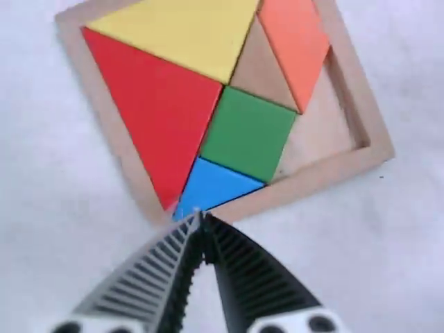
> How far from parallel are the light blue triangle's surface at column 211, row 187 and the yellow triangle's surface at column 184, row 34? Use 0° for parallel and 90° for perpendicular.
1 deg
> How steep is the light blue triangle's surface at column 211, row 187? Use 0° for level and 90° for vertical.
1 deg
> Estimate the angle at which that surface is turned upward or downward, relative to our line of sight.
Downward by 8 deg
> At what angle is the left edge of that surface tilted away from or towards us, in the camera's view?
Away from us by 3 deg
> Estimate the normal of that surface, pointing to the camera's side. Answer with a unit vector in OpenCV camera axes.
(-0.02, 0.08, -1.00)
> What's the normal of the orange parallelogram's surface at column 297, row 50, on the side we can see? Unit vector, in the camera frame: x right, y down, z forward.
(0.03, 0.07, -1.00)
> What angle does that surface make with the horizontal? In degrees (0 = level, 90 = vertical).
2 deg
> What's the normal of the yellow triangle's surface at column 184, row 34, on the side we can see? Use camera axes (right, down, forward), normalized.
(-0.03, 0.06, -1.00)
